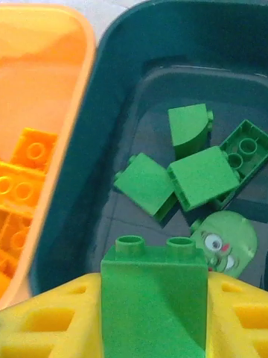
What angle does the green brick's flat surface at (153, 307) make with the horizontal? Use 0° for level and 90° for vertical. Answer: 20 deg.
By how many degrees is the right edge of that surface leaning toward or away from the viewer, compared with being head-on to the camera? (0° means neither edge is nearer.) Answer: 0 deg.
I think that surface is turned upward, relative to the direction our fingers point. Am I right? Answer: Yes.
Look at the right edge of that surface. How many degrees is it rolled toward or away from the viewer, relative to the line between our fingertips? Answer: 0 deg.
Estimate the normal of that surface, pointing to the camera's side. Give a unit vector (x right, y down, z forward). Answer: (-0.07, 0.01, -1.00)
